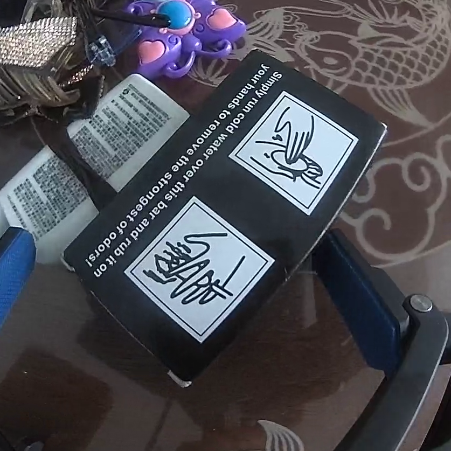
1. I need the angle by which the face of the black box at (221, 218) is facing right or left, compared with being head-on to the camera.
4° left
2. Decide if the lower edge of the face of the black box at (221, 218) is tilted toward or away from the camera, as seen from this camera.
toward the camera
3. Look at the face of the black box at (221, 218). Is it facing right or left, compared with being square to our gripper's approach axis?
left
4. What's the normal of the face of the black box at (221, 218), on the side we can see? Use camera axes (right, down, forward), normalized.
[-0.06, -0.20, -0.98]
